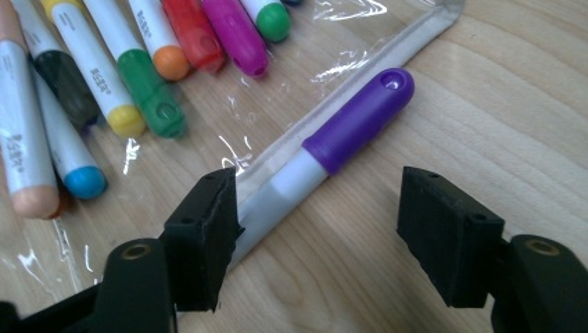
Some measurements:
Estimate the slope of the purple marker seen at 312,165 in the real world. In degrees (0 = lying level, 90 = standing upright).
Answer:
5°
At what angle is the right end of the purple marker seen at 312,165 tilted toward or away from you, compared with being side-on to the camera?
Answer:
toward me by 1°
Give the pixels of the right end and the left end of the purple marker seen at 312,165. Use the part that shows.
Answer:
409,74 and 219,252
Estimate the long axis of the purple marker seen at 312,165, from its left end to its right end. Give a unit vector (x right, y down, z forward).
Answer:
(0.73, -0.68, -0.07)
